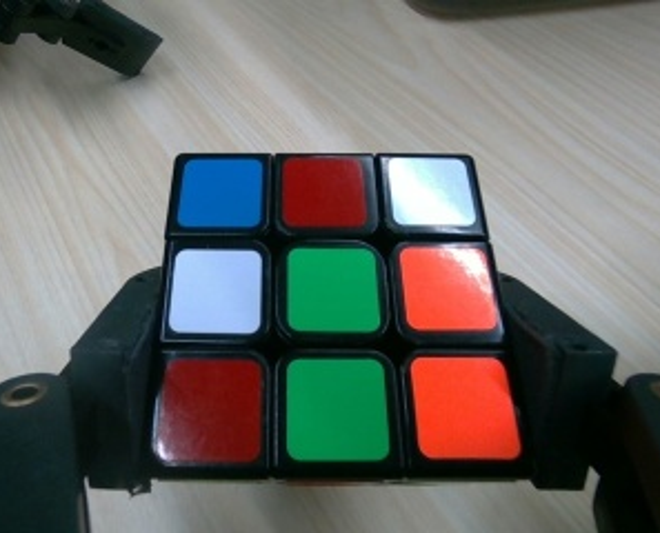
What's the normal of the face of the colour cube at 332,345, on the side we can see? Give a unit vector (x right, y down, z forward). (0.10, -0.44, -0.89)
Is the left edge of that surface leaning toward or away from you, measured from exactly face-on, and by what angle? 6° toward me
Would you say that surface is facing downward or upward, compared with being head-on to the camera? Upward
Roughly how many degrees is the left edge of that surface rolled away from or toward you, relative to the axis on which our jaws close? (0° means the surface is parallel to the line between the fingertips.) 0°
